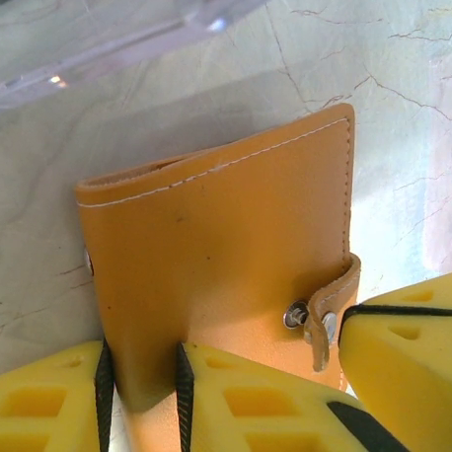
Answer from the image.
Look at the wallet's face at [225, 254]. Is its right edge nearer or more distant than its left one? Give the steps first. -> Normal (right, down, forward): [0.63, 0.28, -0.72]
Result: more distant
